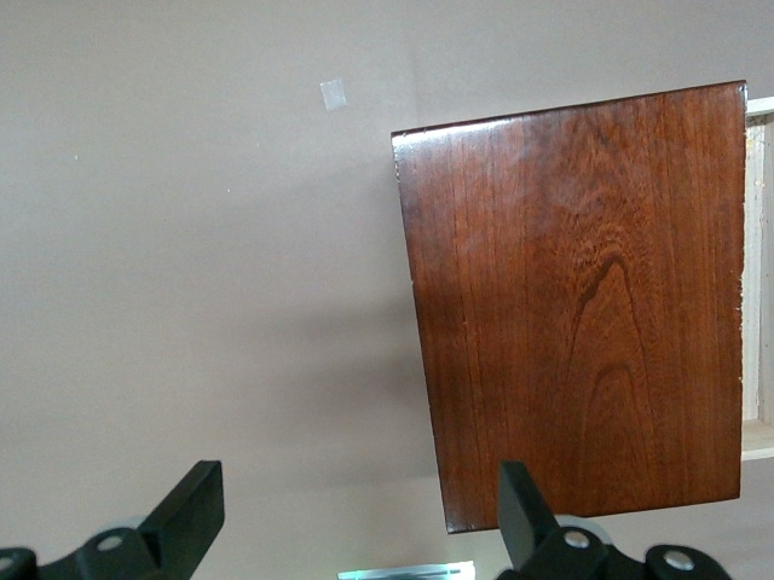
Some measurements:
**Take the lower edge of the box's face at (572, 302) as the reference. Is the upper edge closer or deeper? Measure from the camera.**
Closer

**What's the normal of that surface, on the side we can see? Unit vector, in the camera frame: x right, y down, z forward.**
(-0.02, 0.21, -0.98)

